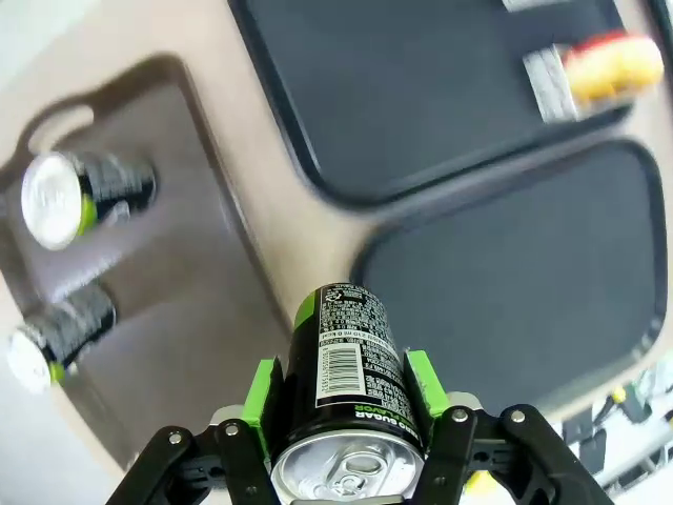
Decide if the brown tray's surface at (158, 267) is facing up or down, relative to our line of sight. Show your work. Normal (right, down, forward): [0.01, 0.28, -0.96]
Result: Down
